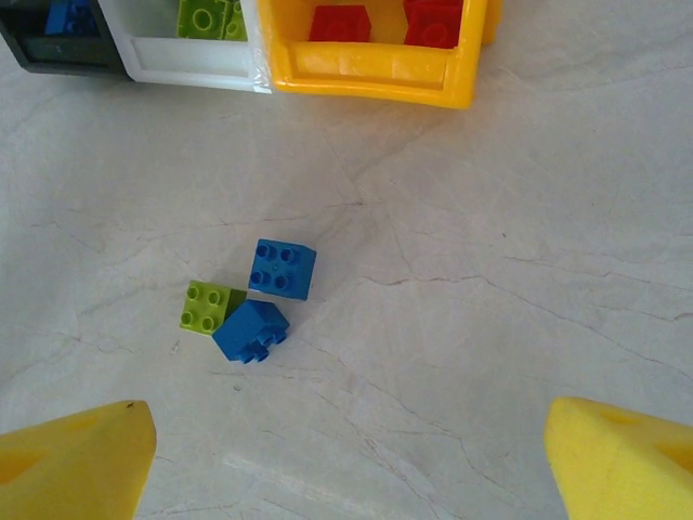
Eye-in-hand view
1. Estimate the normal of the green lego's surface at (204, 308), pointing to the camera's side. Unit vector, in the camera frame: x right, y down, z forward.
[-0.27, -0.19, -0.95]
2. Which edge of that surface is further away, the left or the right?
Left.
